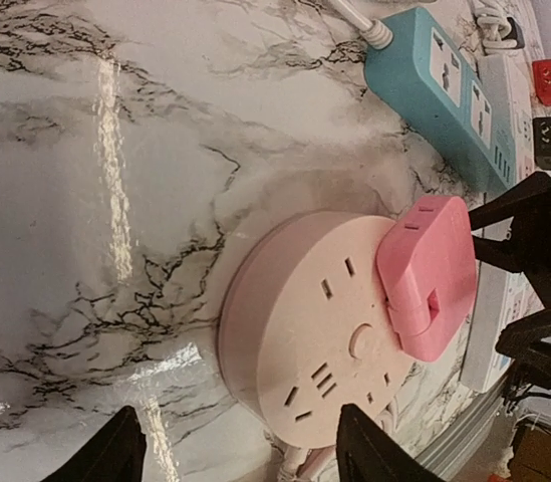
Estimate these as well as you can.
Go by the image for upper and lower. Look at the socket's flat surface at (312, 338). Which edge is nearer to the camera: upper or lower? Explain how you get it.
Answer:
Normal (right, down, forward): (0.56, 0.11, -0.82)
Result: upper
